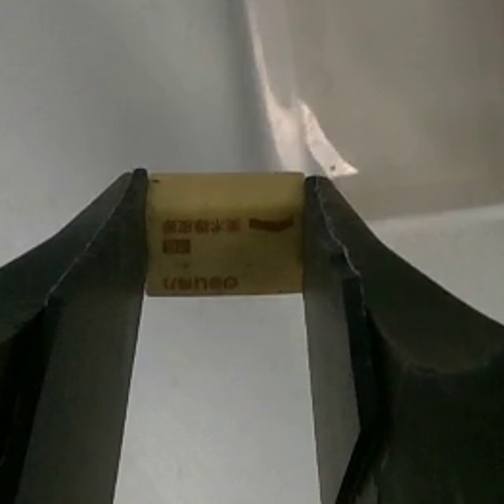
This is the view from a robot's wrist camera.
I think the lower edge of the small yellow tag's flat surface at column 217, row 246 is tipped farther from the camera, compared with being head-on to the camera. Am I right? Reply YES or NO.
YES
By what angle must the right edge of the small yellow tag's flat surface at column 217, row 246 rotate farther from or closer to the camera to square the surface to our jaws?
turn it closer to the camera by 3°
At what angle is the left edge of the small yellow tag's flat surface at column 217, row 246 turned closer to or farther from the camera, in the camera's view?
0°
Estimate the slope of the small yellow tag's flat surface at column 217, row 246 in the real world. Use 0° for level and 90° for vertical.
21°
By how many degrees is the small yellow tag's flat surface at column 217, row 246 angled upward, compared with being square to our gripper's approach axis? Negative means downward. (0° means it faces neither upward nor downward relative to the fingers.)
30
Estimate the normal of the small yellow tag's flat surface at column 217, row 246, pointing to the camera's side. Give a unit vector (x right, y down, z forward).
(0.04, 0.52, -0.85)
